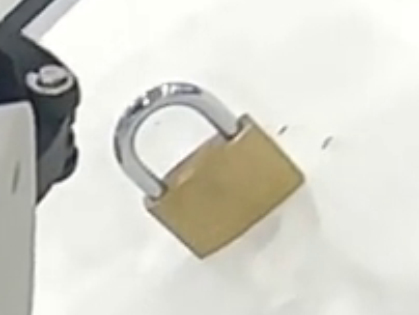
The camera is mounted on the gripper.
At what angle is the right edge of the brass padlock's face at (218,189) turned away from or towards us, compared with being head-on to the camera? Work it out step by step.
Normal (right, down, forward): (0.24, 0.38, -0.89)
Result: 16 degrees away

